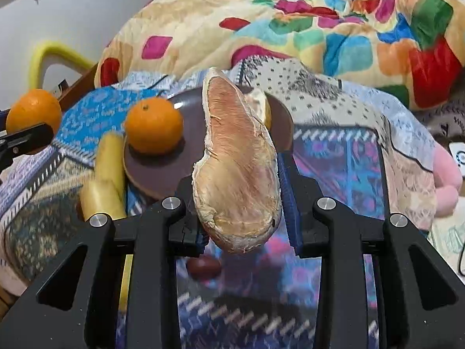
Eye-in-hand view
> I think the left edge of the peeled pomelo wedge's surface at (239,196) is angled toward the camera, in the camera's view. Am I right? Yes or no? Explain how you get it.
Normal (right, down, forward): [0.45, -0.44, -0.77]
Result: yes
